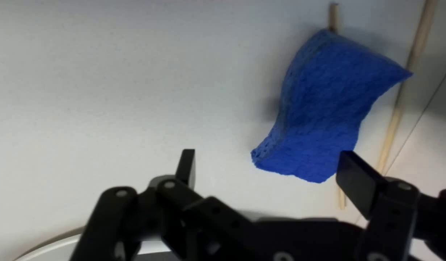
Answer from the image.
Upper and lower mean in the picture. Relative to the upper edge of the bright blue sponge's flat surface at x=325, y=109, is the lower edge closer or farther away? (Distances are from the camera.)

farther away

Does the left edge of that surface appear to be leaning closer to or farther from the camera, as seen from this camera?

closer to the camera

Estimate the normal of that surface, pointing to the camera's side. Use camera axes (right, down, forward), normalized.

[0.10, 0.58, -0.81]

